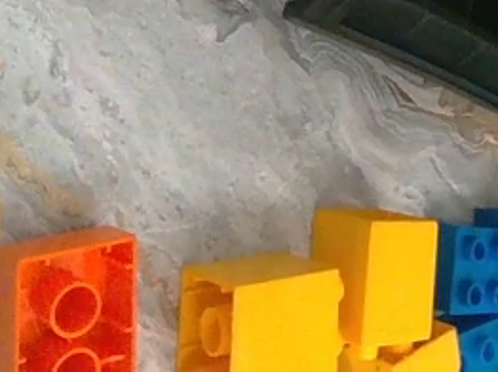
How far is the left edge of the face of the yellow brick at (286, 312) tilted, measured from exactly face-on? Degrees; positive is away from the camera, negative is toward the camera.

-36

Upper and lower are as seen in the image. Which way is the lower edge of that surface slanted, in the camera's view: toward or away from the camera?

away

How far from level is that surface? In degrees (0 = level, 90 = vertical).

2 degrees

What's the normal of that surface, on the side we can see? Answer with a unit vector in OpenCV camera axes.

x=0.53, y=0.10, z=-0.84

